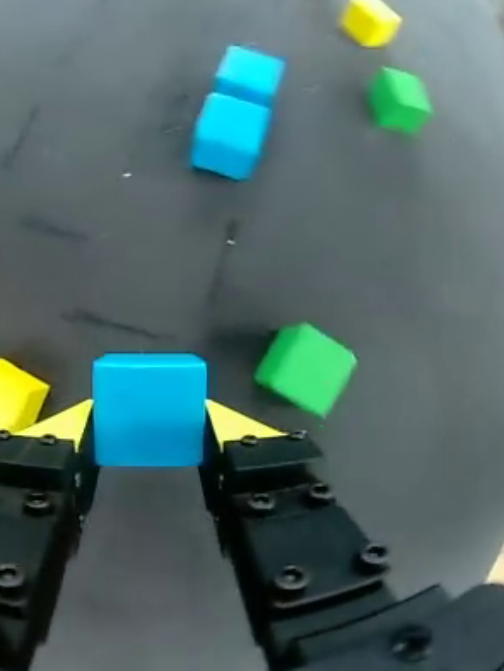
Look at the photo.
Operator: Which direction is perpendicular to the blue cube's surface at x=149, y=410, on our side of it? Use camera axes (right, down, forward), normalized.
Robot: x=0.26, y=0.05, z=-0.96
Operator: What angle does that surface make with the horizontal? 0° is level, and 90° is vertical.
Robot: 5 degrees
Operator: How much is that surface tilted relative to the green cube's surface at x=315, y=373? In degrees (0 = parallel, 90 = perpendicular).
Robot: 6 degrees
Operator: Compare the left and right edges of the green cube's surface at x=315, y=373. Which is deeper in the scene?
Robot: right
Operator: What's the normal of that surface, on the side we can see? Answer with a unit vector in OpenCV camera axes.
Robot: x=0.23, y=-0.04, z=-0.97
